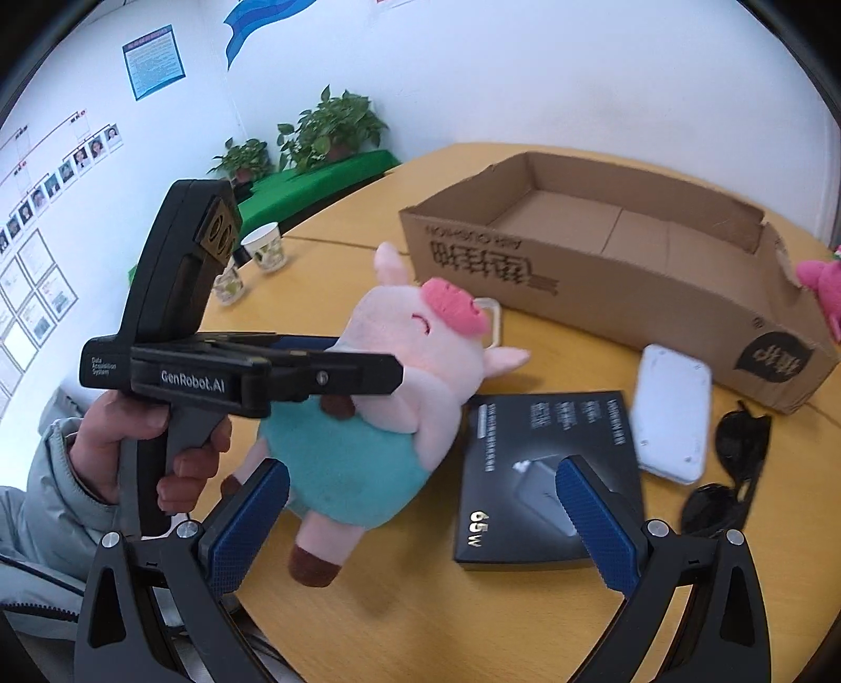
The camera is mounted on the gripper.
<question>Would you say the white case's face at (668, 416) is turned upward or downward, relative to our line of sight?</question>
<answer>up</answer>
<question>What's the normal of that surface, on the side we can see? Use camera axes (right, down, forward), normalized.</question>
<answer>[-0.24, -0.70, -0.67]</answer>
